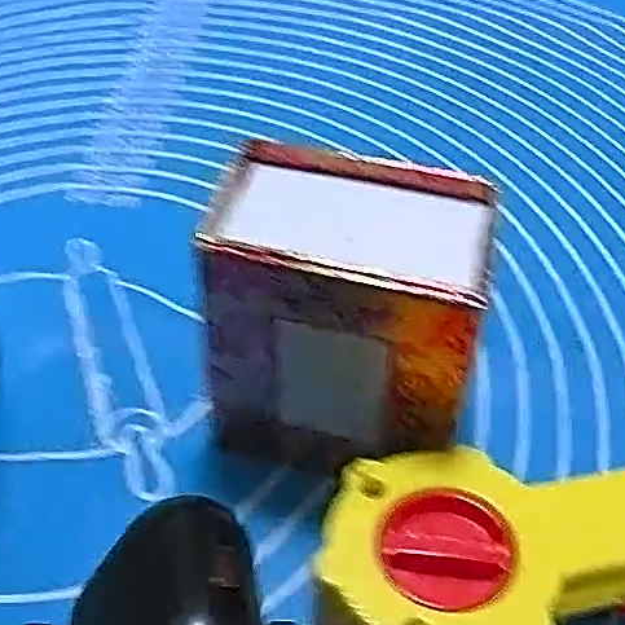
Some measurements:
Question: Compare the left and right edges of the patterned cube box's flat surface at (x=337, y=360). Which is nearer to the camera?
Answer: right

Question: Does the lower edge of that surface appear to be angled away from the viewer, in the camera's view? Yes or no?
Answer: yes

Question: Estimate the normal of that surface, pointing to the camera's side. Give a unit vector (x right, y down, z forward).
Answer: [-0.26, 0.62, -0.74]

